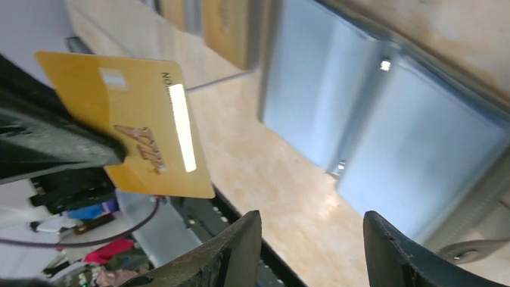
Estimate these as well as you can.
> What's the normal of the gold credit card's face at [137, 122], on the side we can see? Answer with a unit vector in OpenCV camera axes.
(-0.17, 0.67, -0.72)
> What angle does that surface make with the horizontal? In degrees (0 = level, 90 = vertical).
44°.
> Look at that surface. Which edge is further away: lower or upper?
The lower edge.
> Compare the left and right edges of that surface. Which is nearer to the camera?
The right edge.
